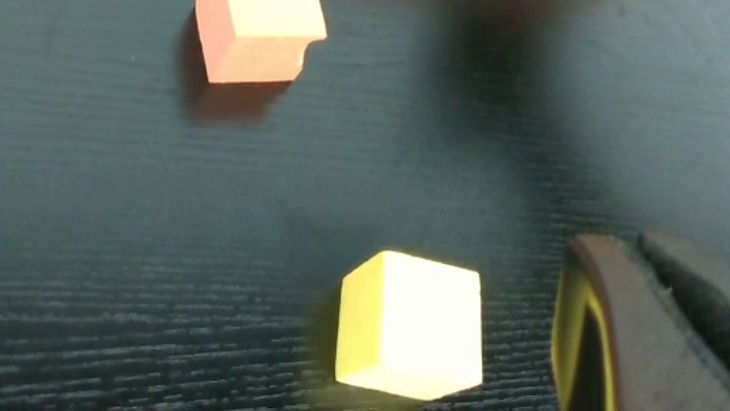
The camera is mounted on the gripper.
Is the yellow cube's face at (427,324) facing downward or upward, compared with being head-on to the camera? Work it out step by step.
Normal (right, down, forward): x=0.41, y=-0.36, z=-0.84
Result: Upward
